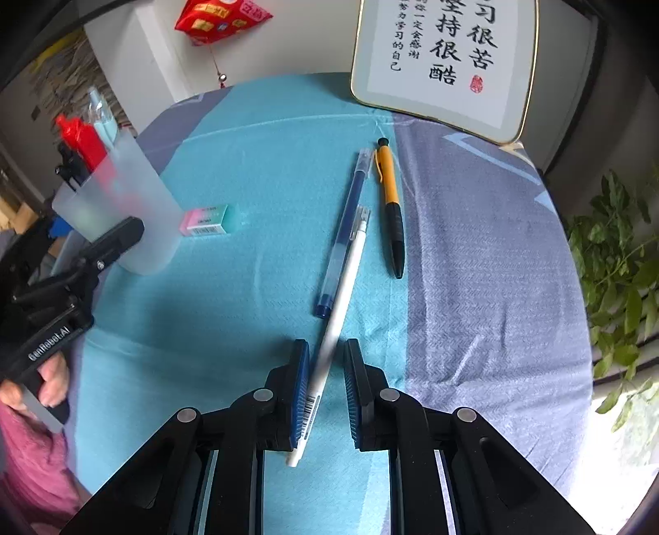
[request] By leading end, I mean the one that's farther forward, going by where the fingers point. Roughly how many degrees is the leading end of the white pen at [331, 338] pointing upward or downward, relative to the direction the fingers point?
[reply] up by 51°
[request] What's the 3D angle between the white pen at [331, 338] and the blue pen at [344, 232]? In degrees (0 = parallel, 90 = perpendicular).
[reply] 3°
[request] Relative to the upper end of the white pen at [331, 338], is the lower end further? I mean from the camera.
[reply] nope
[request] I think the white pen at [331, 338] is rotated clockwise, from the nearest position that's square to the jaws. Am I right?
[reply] yep
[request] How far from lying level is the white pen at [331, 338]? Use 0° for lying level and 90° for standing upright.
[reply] 0°
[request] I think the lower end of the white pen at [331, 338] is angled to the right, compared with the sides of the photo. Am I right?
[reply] nope
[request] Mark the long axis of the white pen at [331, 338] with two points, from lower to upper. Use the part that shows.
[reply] [292, 467] and [366, 207]
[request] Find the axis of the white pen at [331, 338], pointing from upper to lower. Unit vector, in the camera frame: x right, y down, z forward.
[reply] x=-0.27, y=0.86, z=-0.44
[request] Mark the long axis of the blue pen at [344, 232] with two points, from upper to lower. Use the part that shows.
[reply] [367, 148] and [321, 317]
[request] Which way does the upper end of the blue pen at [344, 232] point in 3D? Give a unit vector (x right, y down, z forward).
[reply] x=0.25, y=-0.88, z=0.40
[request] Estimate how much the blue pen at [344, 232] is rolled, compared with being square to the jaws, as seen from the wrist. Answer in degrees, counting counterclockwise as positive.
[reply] -18
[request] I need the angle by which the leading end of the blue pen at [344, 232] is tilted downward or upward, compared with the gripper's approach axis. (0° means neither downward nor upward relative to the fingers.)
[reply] up by 54°
